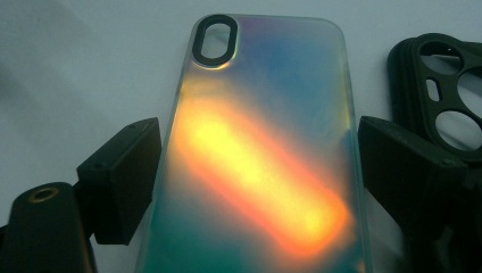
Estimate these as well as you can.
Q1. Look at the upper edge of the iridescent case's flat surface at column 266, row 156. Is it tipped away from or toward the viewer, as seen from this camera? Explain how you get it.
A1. Normal (right, down, forward): [-0.02, -0.42, -0.91]
Result: away

